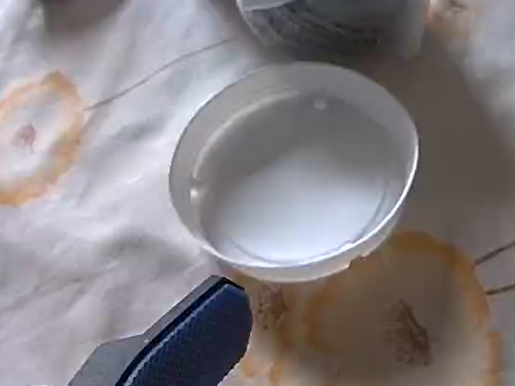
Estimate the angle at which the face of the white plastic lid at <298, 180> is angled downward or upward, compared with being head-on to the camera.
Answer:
up by 31 degrees
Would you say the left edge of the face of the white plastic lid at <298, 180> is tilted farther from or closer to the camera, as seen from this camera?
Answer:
farther
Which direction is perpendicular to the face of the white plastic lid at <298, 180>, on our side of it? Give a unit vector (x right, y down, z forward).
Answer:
(-0.21, -0.50, -0.84)
